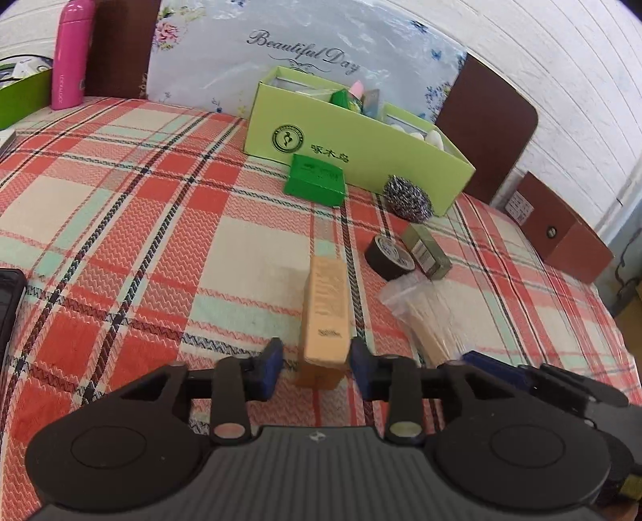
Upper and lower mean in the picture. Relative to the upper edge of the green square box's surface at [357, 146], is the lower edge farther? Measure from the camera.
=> yes
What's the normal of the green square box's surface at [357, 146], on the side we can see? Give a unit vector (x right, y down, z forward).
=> [-0.01, 0.71, -0.70]
